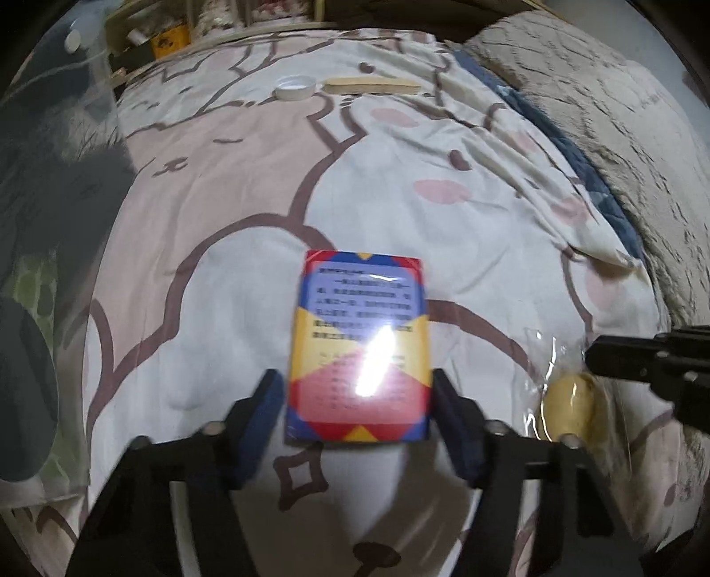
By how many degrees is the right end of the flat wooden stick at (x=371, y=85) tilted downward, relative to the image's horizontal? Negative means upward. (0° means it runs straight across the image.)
0
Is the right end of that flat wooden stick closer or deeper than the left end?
Deeper.
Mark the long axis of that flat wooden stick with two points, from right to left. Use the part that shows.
(x=421, y=88) and (x=321, y=87)
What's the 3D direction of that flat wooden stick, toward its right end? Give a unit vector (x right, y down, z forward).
[0.93, -0.27, 0.25]
